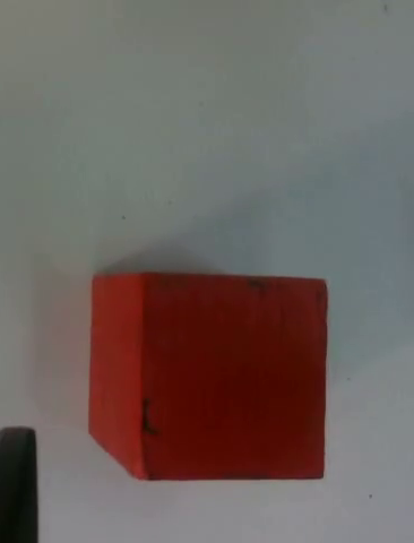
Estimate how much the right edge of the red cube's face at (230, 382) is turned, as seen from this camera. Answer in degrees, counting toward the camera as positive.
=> -23
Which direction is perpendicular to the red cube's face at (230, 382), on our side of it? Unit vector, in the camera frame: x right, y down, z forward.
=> [0.37, -0.05, -0.93]
